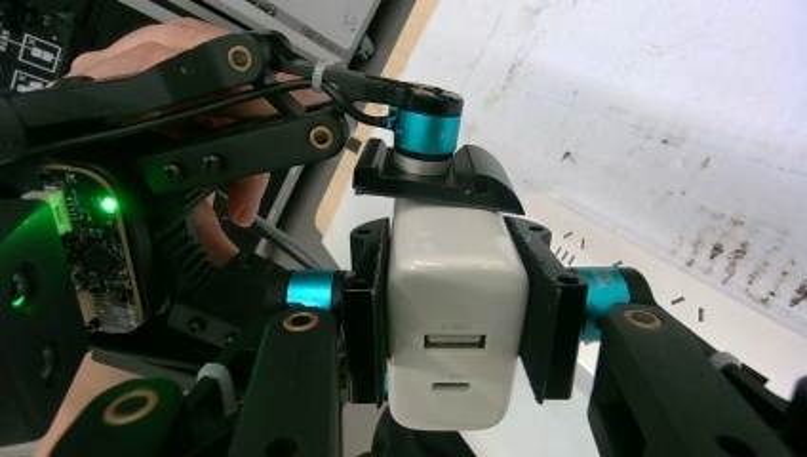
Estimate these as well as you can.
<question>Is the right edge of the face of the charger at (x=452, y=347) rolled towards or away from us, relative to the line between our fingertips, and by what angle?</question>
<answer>2° away</answer>
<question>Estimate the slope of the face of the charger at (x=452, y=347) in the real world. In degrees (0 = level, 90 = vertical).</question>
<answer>62°</answer>
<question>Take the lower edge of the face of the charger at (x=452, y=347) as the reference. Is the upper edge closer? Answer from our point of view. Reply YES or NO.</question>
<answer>YES</answer>
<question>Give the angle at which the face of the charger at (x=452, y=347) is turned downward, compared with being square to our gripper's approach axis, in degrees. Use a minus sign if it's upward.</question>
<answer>5</answer>
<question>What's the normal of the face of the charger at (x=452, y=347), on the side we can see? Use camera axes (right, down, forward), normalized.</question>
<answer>(0.03, 0.39, -0.92)</answer>
